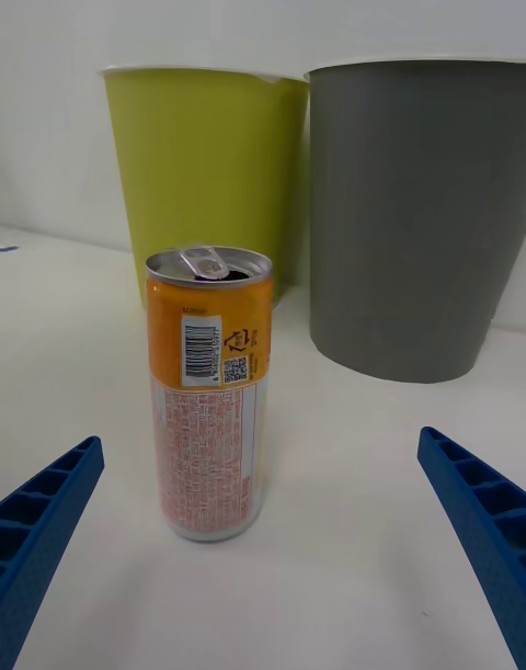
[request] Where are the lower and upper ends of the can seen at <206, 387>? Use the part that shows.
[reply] <204, 540> and <208, 246>
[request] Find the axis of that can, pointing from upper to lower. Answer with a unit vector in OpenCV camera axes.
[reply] [-0.07, 0.89, 0.44]
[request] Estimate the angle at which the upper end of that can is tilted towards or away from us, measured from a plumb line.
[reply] 1° towards
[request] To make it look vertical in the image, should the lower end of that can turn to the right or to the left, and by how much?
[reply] turn it 1° right
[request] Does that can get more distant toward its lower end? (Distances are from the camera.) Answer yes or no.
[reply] yes
